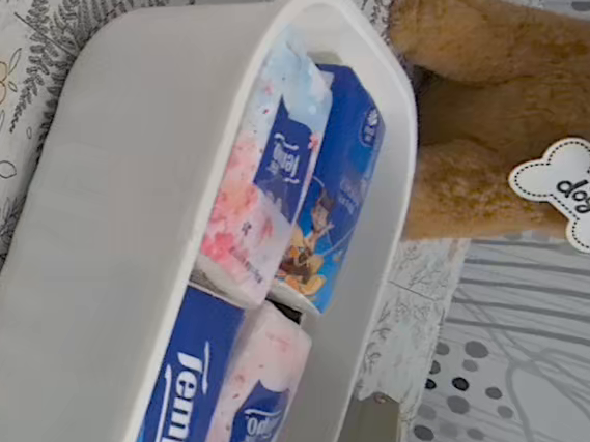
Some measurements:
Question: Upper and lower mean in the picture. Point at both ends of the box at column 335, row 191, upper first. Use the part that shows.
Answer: column 369, row 69 and column 301, row 310

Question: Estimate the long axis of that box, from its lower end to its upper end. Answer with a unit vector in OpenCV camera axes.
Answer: [0.27, -0.96, 0.07]

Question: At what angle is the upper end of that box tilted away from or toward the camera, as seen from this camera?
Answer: 7 degrees away.

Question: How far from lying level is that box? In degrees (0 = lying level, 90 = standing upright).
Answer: 1 degree.

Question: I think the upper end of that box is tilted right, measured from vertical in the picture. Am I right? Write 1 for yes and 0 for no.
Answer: 1

